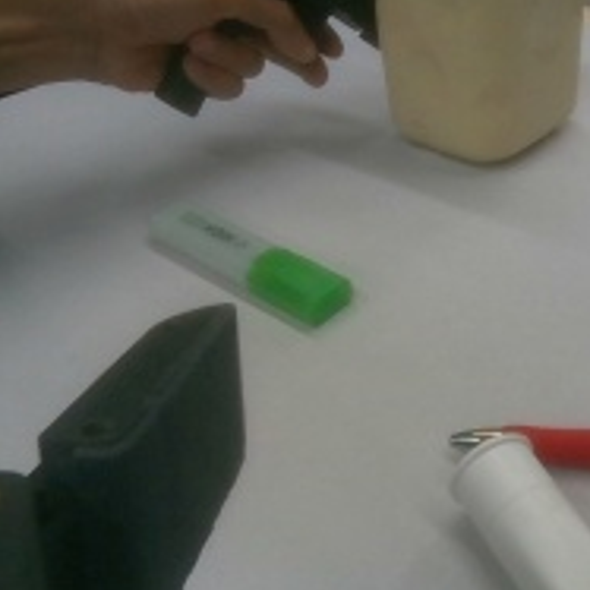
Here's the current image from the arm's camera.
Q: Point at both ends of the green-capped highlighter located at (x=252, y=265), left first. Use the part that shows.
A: (x=155, y=216) and (x=343, y=311)
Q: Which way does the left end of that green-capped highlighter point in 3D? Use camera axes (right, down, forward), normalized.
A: x=-0.63, y=-0.33, z=0.71
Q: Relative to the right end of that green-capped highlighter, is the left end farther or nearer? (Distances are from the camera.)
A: Farther
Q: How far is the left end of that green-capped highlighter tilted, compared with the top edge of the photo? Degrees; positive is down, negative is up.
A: -27
